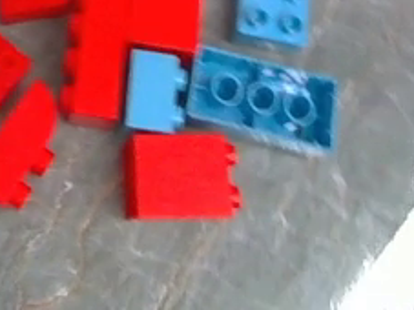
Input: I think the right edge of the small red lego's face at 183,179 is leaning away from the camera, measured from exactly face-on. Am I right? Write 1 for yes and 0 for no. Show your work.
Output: Normal (right, down, forward): [0.25, -0.11, -0.96]
Result: 1
